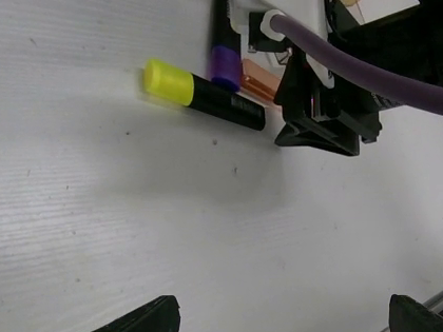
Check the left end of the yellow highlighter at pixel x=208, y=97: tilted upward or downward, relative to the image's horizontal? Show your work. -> Ends: left x=144, y=72; right x=266, y=120
Result: up
